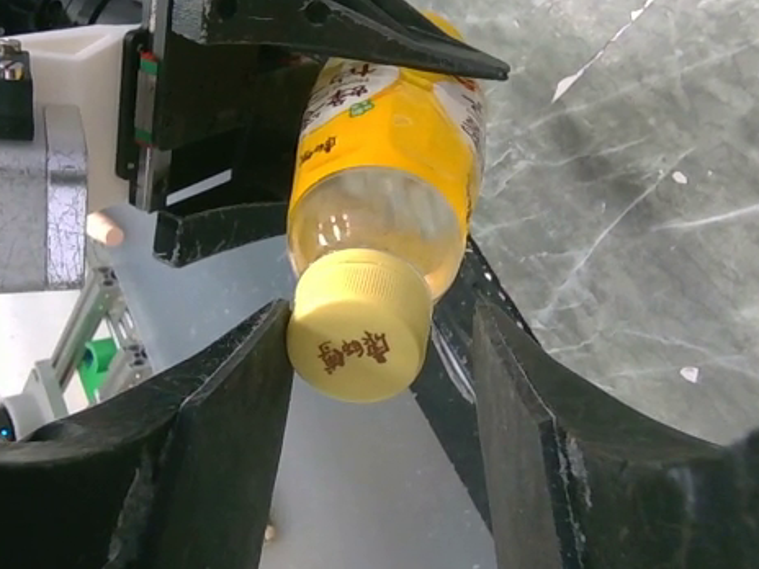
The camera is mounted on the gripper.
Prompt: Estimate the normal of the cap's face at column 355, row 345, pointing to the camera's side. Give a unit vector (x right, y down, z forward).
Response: [-0.17, 0.44, -0.88]

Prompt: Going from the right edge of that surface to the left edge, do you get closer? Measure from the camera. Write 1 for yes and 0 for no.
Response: 0

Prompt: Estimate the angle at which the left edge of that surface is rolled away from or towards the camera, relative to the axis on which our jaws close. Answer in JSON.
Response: {"direction": "away", "degrees": 7}

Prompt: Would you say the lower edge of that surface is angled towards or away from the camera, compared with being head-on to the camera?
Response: Away

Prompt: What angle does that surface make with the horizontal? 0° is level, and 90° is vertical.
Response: 37°

